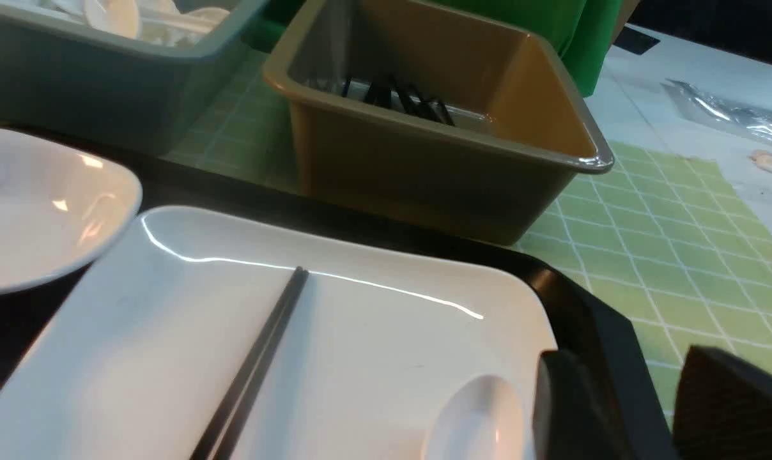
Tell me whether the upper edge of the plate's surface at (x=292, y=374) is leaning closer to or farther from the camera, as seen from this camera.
Farther.
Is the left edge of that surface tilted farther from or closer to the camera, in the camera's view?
Closer.
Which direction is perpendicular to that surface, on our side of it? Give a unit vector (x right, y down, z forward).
[0.22, -0.79, -0.57]
